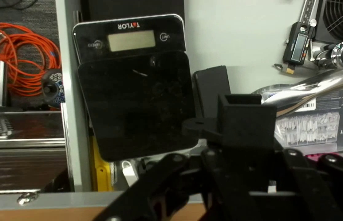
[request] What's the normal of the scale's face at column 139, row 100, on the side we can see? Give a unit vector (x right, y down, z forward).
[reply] [-0.04, 0.24, -0.97]
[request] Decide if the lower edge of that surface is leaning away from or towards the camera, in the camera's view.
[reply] away
